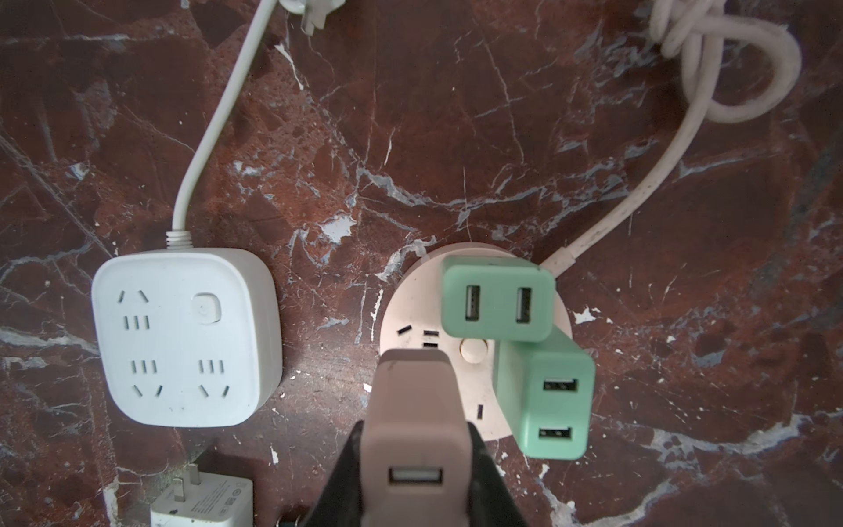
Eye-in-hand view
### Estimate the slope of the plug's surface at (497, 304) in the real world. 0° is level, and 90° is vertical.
1°

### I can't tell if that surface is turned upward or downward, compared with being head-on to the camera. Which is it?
Downward

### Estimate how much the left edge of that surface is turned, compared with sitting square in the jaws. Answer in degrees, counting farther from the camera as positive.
5

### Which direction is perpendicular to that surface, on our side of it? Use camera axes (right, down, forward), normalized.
(-0.04, 0.12, -0.99)

